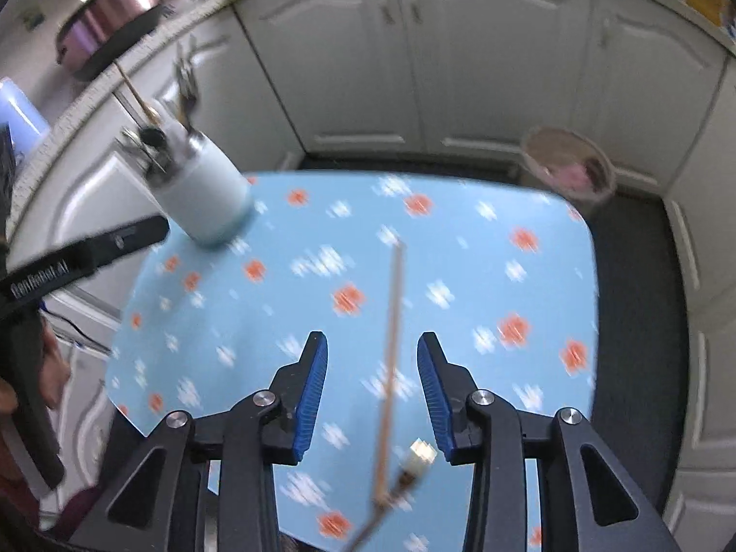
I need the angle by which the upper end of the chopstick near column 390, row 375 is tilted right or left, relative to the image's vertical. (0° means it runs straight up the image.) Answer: 5 degrees right
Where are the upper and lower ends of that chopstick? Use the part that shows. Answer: column 399, row 240 and column 376, row 506
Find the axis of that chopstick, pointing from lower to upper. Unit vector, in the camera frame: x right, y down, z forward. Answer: [0.10, -0.90, 0.42]
